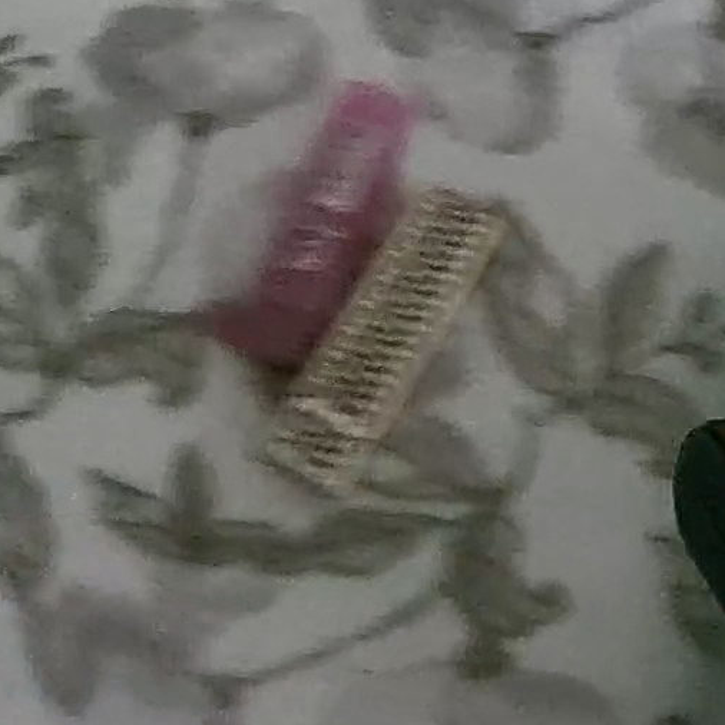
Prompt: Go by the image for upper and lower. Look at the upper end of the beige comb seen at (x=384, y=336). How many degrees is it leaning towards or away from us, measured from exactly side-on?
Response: Away by 15 deg.

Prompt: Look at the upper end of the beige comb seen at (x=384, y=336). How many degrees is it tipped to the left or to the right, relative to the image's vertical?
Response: Right by 31 deg.

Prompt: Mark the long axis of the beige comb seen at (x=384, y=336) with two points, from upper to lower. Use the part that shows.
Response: (x=470, y=190) and (x=294, y=479)

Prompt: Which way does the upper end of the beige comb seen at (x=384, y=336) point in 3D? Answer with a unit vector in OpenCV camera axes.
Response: x=0.51, y=-0.83, z=0.21

